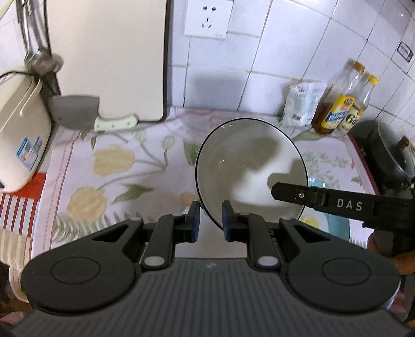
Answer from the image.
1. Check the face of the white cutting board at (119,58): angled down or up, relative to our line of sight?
Down.
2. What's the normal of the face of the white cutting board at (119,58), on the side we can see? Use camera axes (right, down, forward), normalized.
x=0.09, y=0.77, z=-0.63
